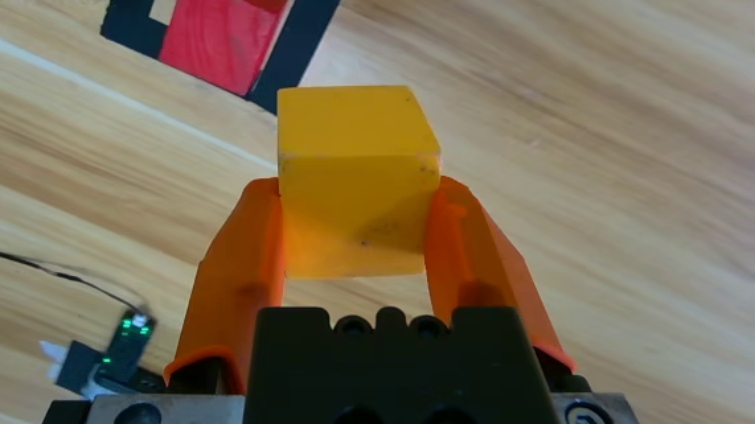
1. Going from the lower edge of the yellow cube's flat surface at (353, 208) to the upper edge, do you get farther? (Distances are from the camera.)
no
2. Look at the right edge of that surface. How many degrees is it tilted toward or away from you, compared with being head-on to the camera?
away by 4°
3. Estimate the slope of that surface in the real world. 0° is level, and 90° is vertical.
6°
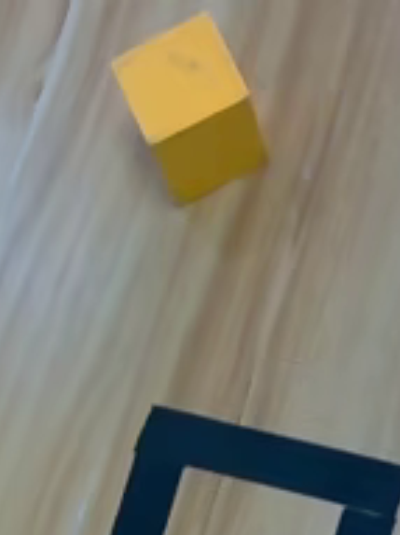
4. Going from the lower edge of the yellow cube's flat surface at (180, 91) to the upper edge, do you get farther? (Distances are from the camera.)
yes
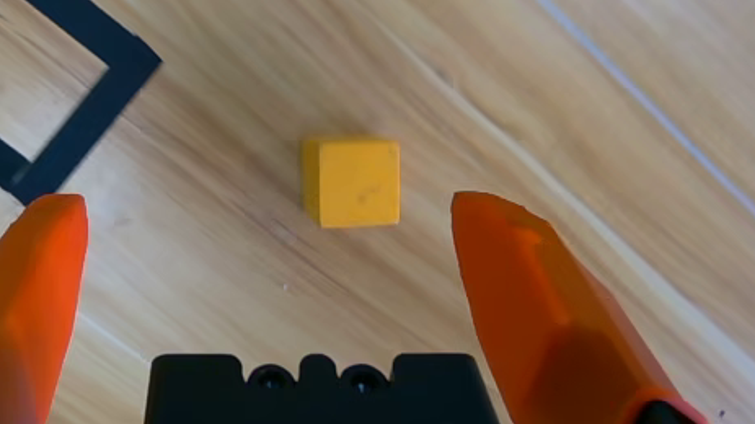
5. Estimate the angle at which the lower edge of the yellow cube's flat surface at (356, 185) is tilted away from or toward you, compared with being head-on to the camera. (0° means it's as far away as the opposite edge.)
away by 8°
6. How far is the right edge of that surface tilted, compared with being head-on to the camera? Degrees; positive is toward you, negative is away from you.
-18
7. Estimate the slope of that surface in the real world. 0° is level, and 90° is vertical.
1°
